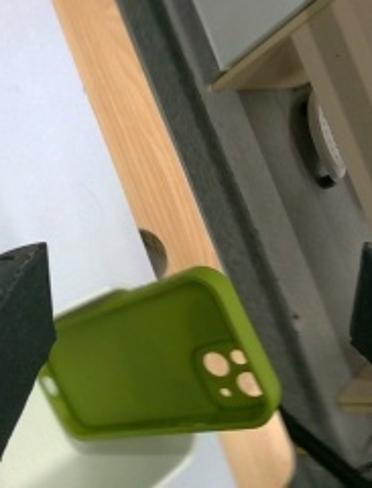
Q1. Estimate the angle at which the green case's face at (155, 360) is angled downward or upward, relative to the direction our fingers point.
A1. downward by 7°

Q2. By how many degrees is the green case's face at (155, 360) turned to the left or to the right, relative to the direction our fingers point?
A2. to the left by 31°

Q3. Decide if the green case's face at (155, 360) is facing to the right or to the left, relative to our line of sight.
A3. to the left

